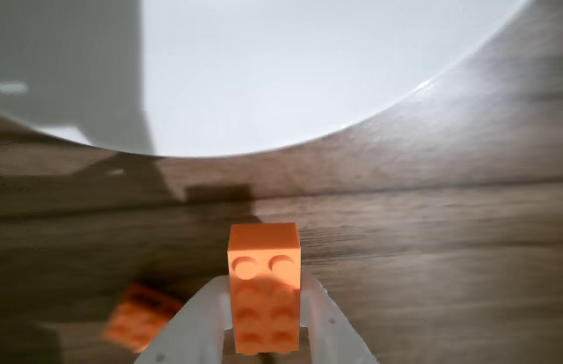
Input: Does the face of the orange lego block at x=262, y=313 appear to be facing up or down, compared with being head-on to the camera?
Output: Down
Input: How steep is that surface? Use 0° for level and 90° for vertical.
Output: 5°
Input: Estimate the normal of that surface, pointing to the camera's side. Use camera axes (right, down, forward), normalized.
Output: [0.10, 0.37, -0.92]
